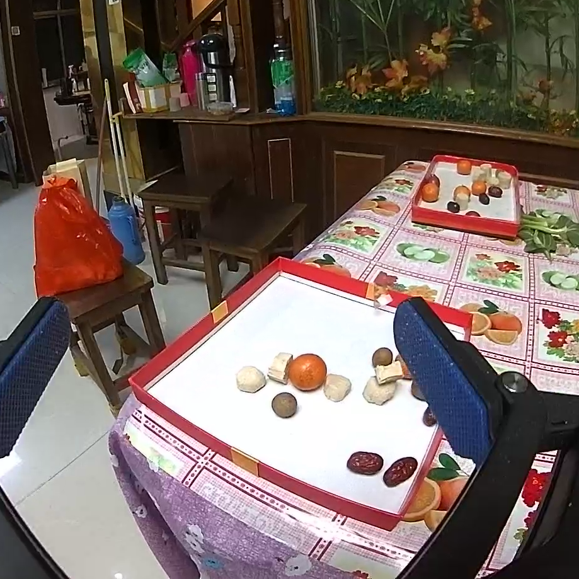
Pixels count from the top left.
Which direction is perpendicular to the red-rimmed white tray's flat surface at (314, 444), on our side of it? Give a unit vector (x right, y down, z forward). (0.00, -0.81, -0.59)
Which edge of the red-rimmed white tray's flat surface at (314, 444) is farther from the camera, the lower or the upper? upper
